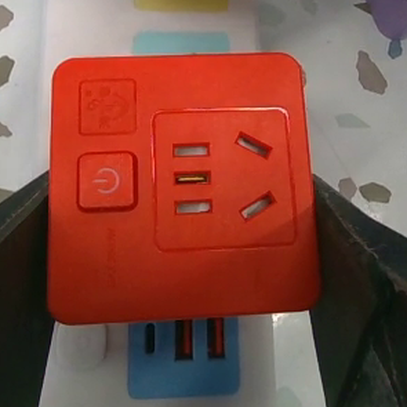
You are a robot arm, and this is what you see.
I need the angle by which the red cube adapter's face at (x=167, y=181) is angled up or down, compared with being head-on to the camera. Up by 6°.
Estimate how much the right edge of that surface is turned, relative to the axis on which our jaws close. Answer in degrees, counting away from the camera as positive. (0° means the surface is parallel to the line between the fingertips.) 3
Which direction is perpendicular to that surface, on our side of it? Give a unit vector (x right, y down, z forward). x=0.04, y=-0.06, z=-1.00
